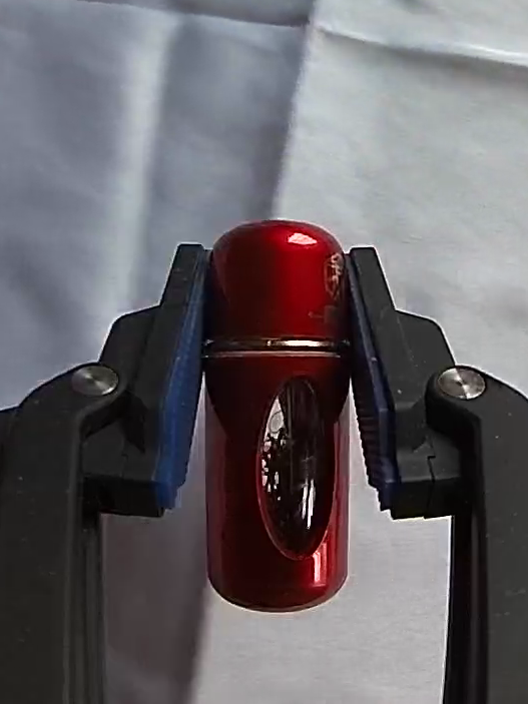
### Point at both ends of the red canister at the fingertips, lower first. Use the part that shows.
(275, 610) and (282, 222)

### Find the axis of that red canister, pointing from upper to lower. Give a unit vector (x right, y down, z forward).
(-0.02, 1.00, -0.02)

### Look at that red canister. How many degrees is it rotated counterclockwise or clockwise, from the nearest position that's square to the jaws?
CW by 1°

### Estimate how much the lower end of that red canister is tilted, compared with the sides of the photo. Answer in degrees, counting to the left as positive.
1

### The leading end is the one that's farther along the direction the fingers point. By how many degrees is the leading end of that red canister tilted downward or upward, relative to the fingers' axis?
up by 51°

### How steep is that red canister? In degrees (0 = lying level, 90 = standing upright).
8°

